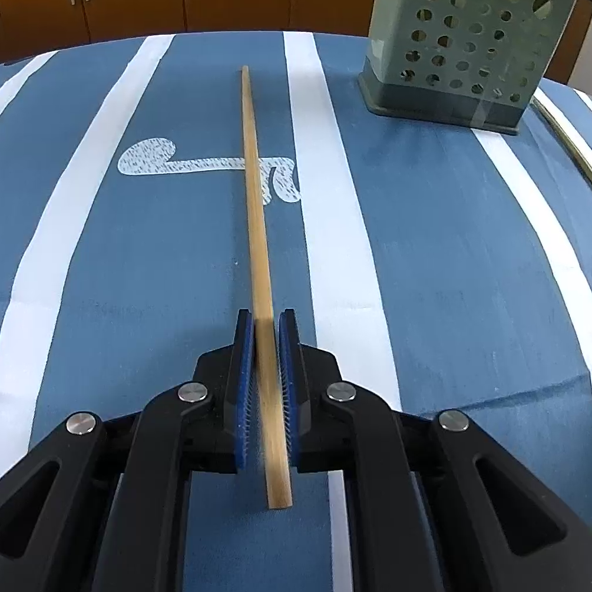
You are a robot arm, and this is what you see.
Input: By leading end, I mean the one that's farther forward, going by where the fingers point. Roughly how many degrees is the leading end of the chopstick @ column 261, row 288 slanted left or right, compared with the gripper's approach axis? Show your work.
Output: Ends: upper column 244, row 66; lower column 280, row 508
Axis, lower to upper (right, down, forward): (-0.12, -0.86, 0.49)
Fingers: (-0.09, -0.43, 0.90)
Result: 5° left.
